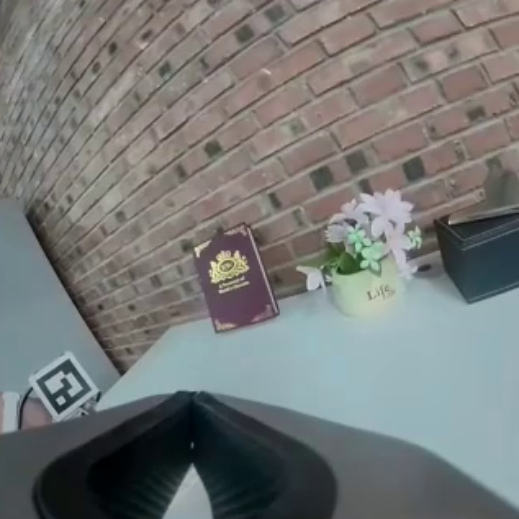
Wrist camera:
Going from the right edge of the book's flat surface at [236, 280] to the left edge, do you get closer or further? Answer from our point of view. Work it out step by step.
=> Normal (right, down, forward): [-0.32, -0.07, -0.94]
Result: further
